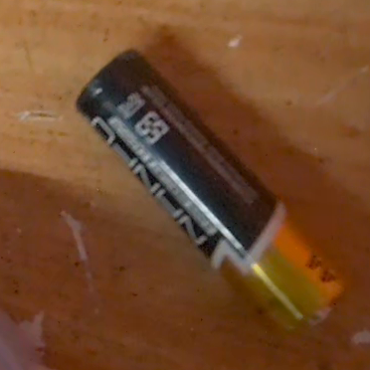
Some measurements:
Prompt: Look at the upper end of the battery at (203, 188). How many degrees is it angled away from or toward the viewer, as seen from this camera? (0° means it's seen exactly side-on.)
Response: Away by 3°

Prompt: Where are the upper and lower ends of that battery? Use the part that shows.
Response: (101, 69) and (318, 322)

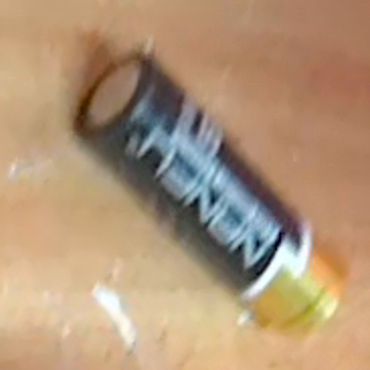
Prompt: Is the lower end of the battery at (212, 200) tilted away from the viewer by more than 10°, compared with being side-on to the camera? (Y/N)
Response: Y

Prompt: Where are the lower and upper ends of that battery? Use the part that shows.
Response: (323, 323) and (99, 75)

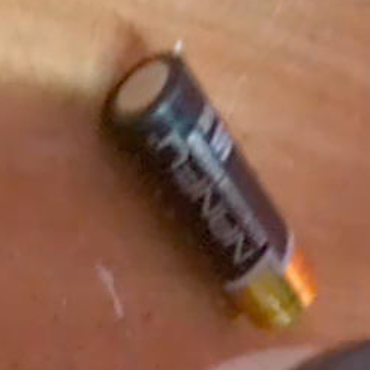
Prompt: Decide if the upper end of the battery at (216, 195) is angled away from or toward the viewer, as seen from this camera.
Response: Toward

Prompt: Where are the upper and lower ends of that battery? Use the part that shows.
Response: (133, 65) and (296, 321)

